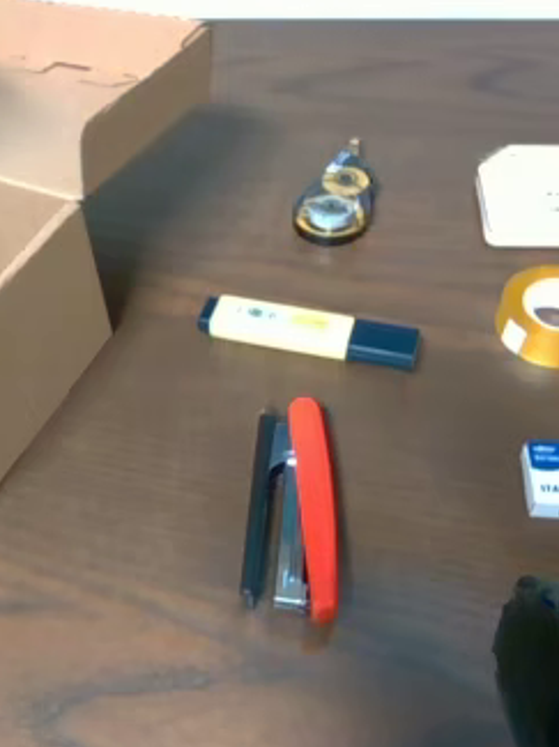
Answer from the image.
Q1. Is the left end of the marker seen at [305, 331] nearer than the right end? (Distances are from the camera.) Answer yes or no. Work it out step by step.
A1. Ends: left [200, 313]; right [416, 351]
Axis, right to left (right, down, forward): (-0.96, -0.19, 0.20)
Result: No

